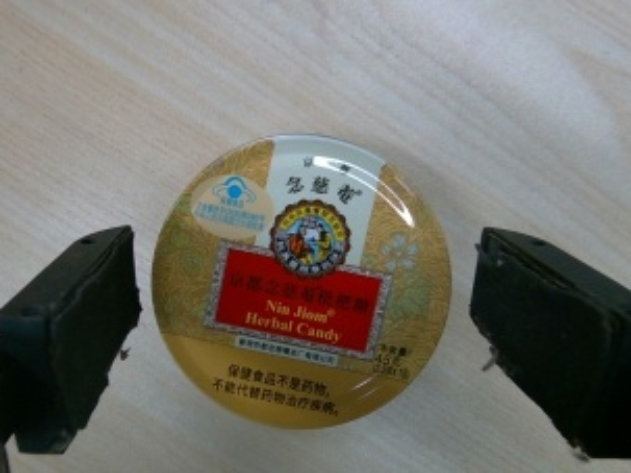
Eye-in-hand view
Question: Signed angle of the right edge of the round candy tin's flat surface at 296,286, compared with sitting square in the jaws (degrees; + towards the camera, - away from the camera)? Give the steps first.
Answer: Normal (right, down, forward): (0.06, 0.12, -0.99)
Line between the fingertips: (0.99, 0.00, 0.12)
Result: 3

